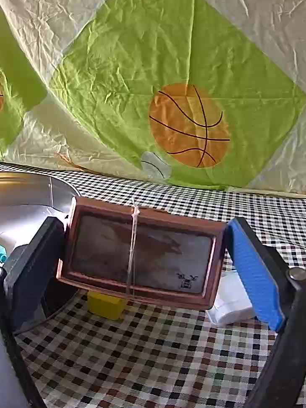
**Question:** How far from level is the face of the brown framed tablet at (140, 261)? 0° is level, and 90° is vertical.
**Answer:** 59 deg

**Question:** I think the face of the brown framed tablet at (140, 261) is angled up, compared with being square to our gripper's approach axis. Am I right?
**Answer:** yes

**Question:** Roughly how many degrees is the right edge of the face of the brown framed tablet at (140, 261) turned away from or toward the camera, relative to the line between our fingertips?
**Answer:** toward by 1 deg

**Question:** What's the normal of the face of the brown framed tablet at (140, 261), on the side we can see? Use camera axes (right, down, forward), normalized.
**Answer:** (0.02, -0.10, -0.99)

